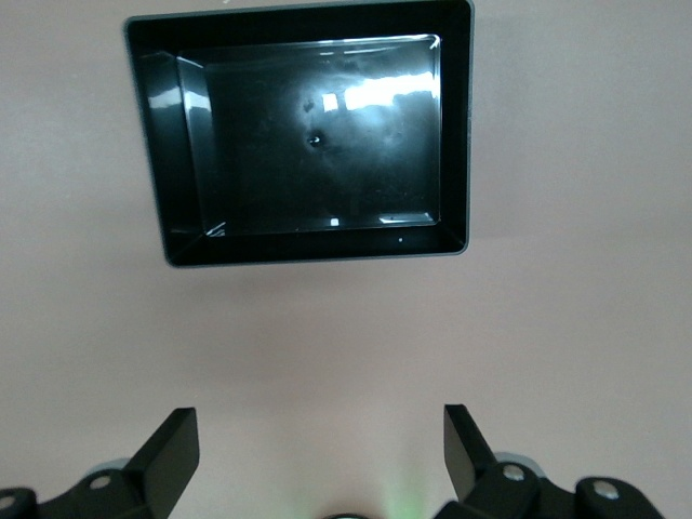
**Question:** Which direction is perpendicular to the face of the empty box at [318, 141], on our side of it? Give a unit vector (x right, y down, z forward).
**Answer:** [-0.03, 0.29, -0.96]

